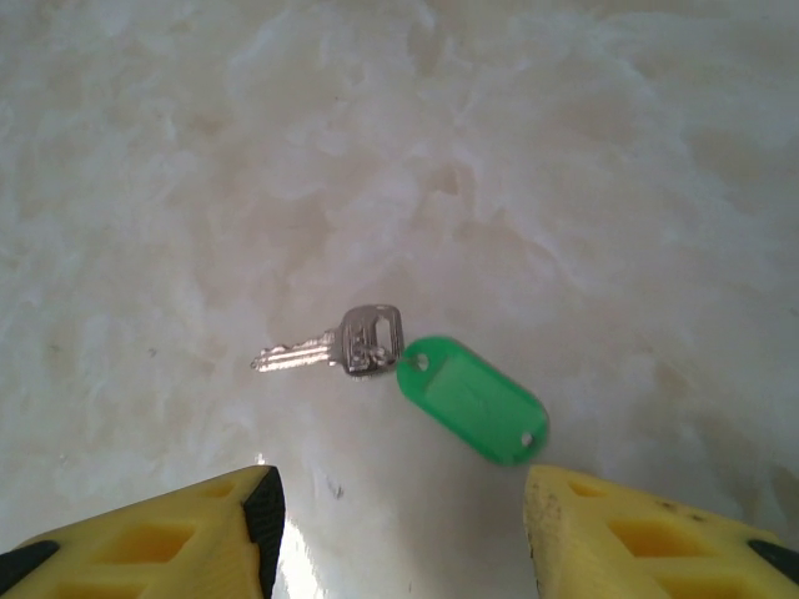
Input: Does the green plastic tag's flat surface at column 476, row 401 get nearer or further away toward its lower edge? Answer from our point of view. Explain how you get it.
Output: Normal (right, down, forward): [-0.21, -0.34, -0.92]
Result: nearer
